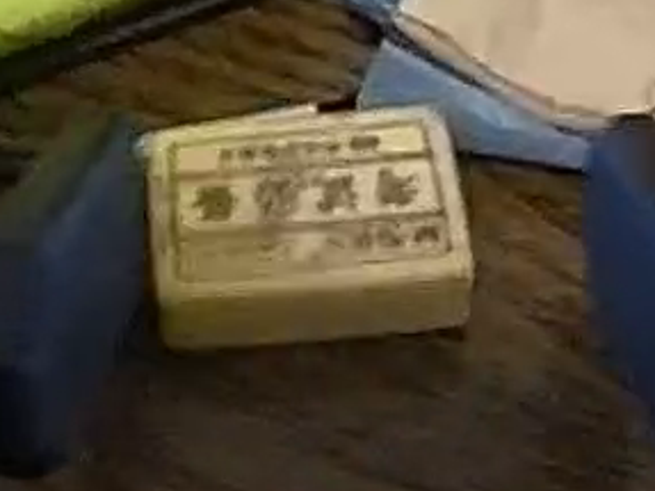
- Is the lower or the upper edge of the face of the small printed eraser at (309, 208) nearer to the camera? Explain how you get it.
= Normal (right, down, forward): [-0.03, -0.49, -0.87]
Result: lower
